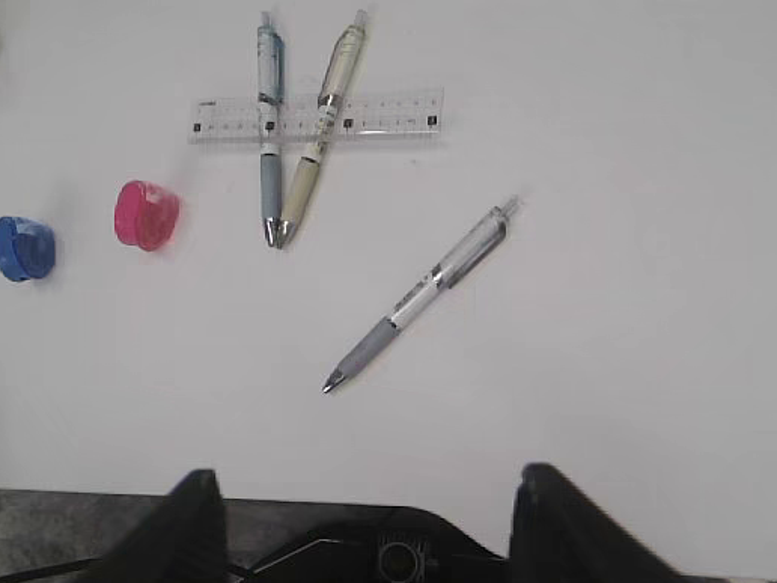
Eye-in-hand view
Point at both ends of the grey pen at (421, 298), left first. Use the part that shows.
(323, 391) and (521, 201)
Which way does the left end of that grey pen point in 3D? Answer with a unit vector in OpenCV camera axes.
[-0.72, 0.70, 0.07]
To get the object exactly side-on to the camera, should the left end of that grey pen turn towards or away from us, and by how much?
turn it 2 degrees towards us
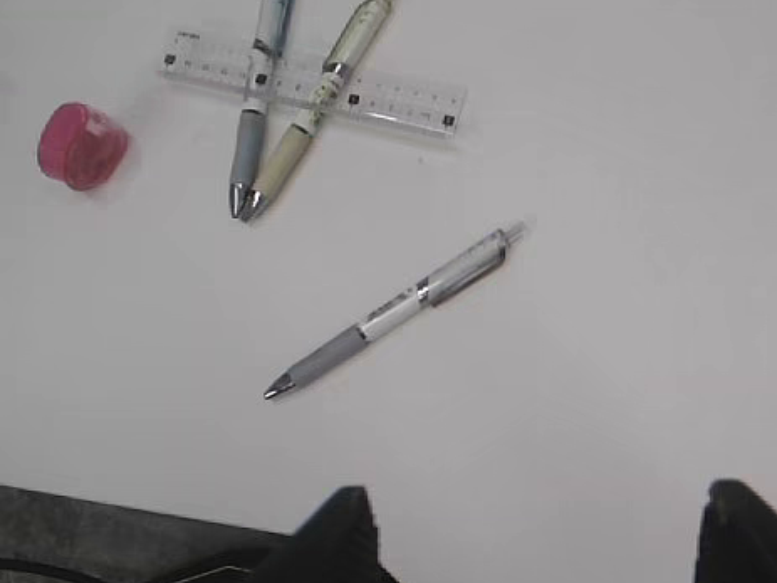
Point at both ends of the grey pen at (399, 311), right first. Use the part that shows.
(527, 230) and (263, 396)
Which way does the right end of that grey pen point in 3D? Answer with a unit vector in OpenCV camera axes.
[0.84, -0.54, -0.05]
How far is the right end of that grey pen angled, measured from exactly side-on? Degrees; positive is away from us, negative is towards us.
-3
